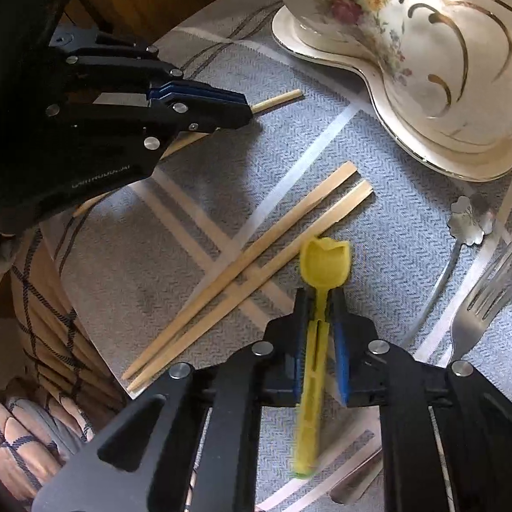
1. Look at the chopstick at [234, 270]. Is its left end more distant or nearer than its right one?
More distant
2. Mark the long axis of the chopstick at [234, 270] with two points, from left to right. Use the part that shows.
[122, 379] and [353, 163]
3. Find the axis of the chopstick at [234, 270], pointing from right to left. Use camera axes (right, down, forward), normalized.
x=-0.73, y=0.67, z=0.14
